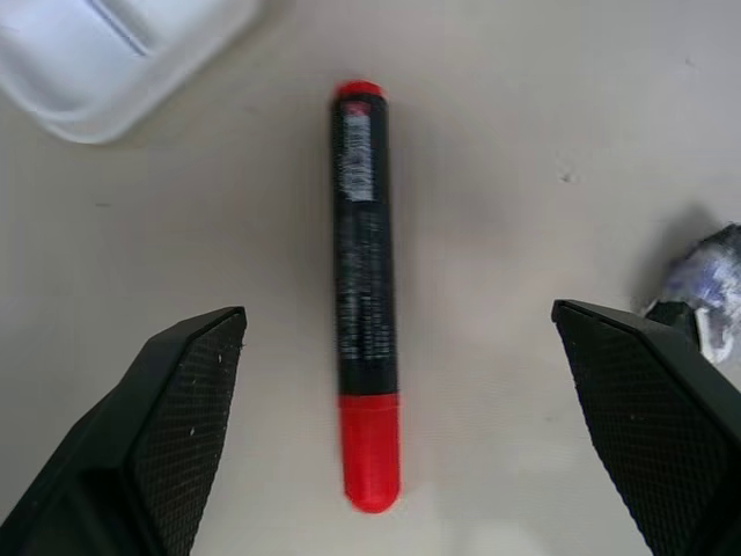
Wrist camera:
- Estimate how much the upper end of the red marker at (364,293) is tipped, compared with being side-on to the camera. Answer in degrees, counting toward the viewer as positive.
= 0
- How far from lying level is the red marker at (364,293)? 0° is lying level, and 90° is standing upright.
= 2°.
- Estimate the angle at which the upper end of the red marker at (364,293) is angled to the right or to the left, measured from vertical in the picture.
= 2° left.
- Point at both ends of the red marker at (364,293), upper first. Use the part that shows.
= (357,80) and (372,513)
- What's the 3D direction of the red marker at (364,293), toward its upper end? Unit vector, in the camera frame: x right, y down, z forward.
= x=-0.04, y=-1.00, z=0.03
